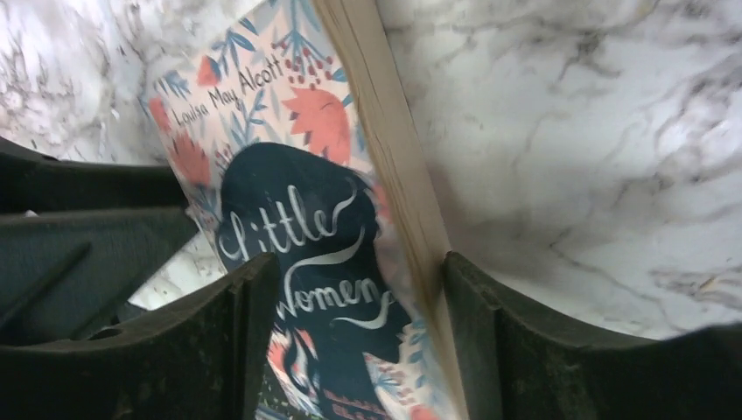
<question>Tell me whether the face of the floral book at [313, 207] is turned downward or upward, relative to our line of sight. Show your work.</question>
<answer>Normal (right, down, forward): [-0.51, 0.37, -0.78]
Result: down</answer>
